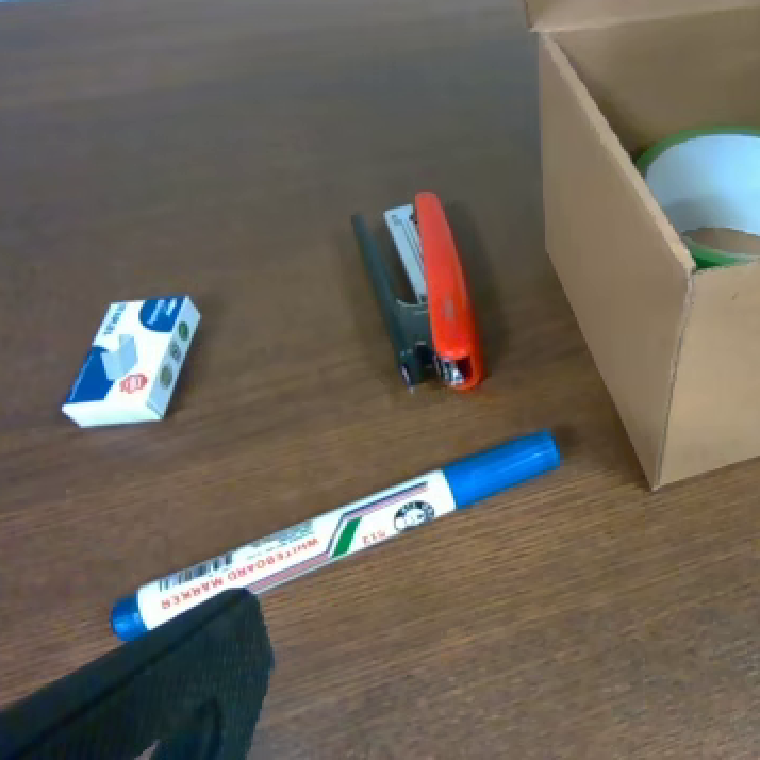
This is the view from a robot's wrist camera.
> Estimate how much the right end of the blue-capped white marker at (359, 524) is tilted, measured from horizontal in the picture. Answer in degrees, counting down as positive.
-22
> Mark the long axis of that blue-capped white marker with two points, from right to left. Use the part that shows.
(557, 447) and (111, 622)
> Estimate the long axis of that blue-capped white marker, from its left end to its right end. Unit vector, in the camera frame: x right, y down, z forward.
(0.94, -0.33, 0.02)
